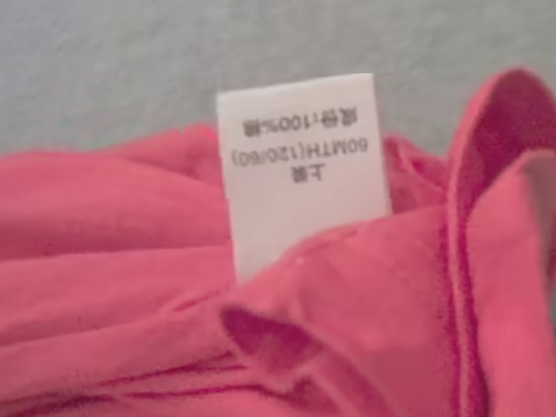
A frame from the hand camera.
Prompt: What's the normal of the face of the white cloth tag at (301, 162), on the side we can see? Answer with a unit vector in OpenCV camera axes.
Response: [-0.25, 0.01, -0.97]

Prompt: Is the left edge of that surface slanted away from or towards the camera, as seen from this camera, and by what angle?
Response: Away by 13°.

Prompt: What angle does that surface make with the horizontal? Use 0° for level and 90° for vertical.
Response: 37°.

